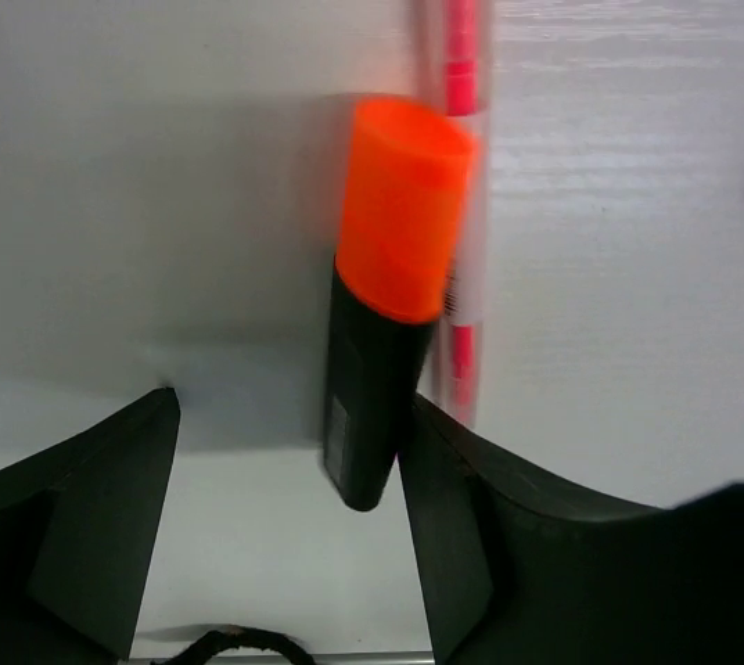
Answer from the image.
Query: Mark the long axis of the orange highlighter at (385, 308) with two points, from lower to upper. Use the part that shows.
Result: (345, 507) and (426, 100)
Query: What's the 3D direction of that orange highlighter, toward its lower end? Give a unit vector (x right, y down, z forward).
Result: x=-0.14, y=0.77, z=0.62
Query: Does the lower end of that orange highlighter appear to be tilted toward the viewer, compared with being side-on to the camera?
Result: No.
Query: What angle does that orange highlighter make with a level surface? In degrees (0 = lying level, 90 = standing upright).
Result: 2°.
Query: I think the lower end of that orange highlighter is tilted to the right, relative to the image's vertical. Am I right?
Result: No.
